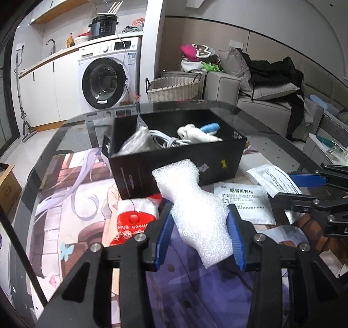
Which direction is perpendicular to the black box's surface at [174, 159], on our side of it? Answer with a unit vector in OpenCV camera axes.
[0.30, 0.58, -0.76]

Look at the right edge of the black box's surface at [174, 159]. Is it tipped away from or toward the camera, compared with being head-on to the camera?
Away from the camera.

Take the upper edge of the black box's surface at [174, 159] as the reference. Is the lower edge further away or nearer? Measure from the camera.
Further away.

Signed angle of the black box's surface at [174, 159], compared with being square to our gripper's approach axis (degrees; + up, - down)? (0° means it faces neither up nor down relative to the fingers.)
-26

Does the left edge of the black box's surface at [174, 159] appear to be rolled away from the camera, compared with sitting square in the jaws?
No.

